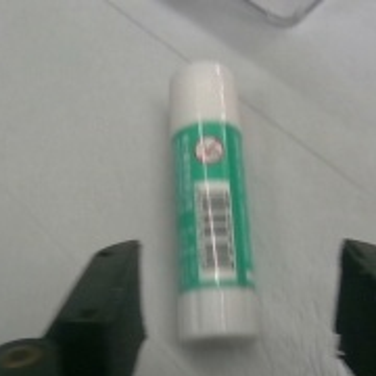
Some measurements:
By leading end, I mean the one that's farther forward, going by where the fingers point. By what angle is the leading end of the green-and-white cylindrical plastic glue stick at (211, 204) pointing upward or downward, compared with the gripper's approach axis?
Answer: 60 degrees upward.
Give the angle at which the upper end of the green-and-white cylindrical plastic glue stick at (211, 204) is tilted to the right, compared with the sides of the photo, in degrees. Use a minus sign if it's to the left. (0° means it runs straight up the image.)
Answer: -4
